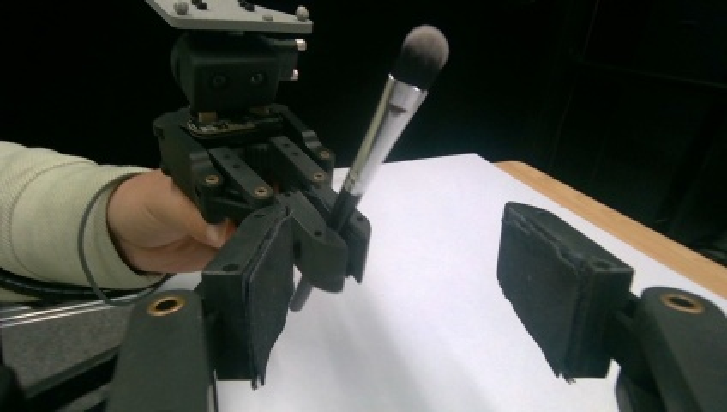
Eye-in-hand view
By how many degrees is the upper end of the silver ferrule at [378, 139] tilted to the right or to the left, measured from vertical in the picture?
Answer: 26 degrees to the right
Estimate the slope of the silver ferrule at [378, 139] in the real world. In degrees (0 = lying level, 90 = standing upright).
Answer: 64 degrees
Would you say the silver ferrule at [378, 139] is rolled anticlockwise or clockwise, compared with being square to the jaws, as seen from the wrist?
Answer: Clockwise
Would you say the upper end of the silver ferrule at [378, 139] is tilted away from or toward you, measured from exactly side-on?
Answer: Toward me
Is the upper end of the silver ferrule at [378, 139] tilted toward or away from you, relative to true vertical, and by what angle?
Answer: 19 degrees toward me
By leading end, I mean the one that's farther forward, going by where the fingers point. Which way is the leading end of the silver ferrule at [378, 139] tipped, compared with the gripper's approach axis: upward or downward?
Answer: Downward
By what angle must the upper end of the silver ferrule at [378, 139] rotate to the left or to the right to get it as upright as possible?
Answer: Turn it 18 degrees to the left
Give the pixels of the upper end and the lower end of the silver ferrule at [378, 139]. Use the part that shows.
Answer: [406, 81] and [352, 194]
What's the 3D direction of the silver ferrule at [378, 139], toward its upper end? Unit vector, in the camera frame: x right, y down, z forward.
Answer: [0.33, -0.61, -0.72]
